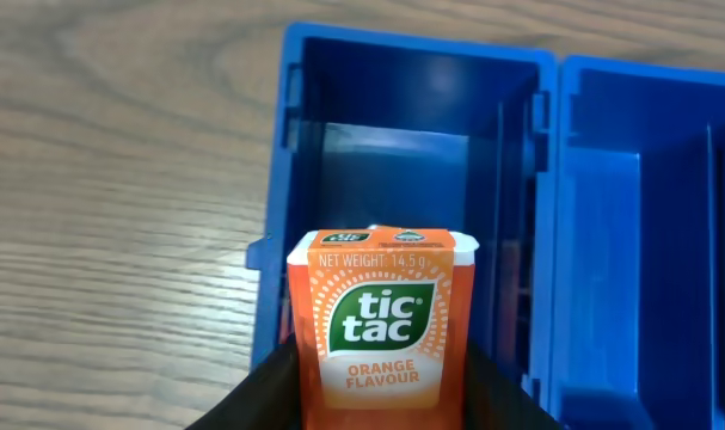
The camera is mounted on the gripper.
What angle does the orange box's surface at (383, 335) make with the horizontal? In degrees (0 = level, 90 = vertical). 19 degrees
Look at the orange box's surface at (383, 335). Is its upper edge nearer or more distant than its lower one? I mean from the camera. nearer
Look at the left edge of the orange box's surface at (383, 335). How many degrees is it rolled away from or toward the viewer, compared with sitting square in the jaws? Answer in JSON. {"direction": "toward", "degrees": 1}
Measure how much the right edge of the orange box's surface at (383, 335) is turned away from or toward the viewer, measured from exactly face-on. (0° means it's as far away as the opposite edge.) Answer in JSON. {"direction": "toward", "degrees": 1}
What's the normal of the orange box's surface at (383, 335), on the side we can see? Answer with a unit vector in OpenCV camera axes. x=-0.07, y=0.21, z=-0.98
